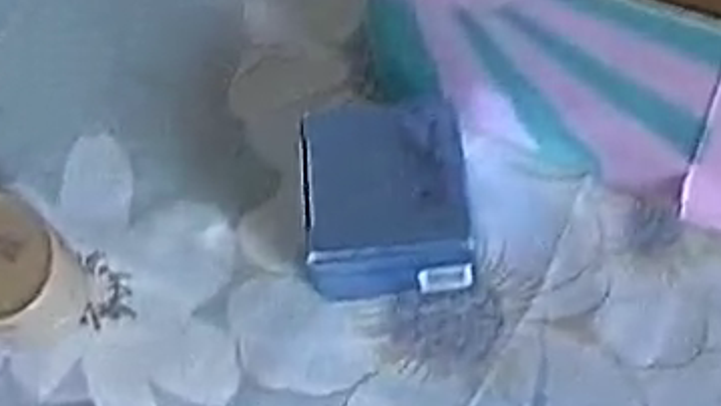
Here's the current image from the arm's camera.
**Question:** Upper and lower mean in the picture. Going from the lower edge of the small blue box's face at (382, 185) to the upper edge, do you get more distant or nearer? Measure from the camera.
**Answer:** More distant.

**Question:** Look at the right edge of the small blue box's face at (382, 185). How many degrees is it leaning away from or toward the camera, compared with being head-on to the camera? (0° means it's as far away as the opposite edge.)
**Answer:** 5 degrees toward.

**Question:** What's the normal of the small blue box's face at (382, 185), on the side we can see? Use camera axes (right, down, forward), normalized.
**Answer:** (-0.10, -0.33, -0.94)

